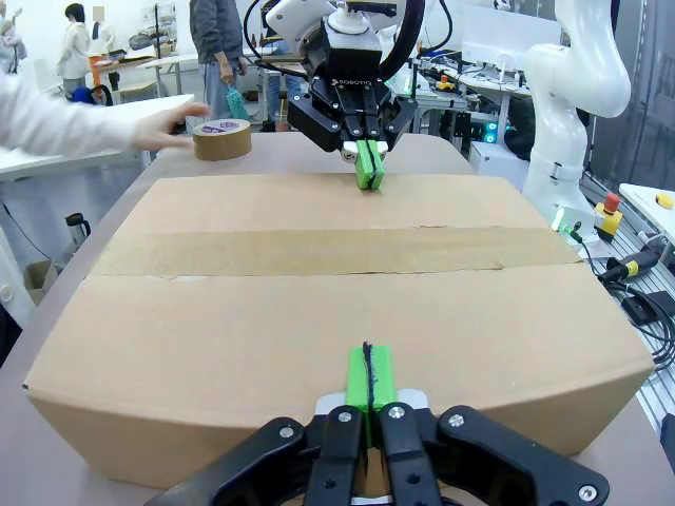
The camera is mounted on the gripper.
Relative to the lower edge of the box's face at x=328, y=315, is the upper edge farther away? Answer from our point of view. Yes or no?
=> yes
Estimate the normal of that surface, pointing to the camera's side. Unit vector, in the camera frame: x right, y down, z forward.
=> x=0.03, y=-0.81, z=-0.59
